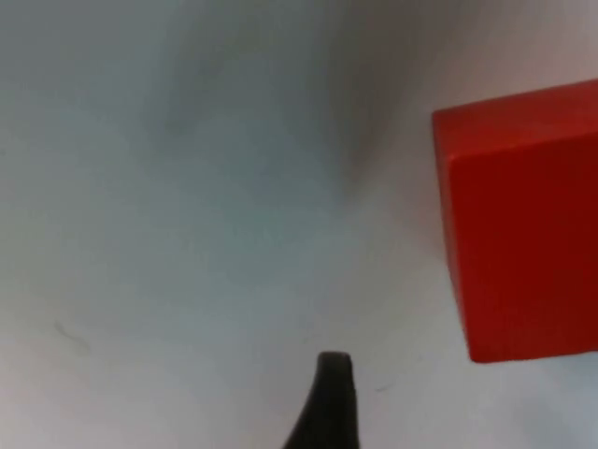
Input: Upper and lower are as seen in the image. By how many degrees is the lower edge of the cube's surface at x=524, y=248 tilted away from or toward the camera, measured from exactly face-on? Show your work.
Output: Normal (right, down, forward): [-0.16, 0.36, -0.92]
Result: 24° away from the camera
